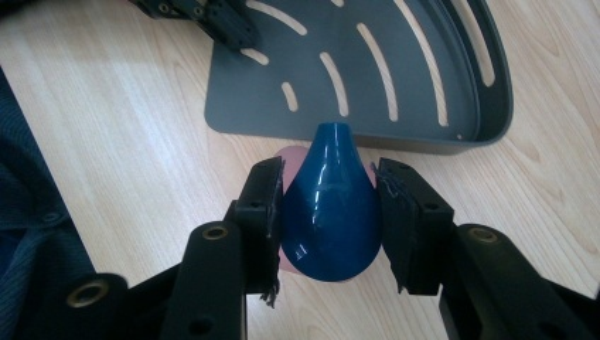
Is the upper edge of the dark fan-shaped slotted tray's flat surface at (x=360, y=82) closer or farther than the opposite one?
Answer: farther
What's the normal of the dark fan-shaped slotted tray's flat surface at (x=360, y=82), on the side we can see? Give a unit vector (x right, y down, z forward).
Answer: [0.02, -0.10, -1.00]
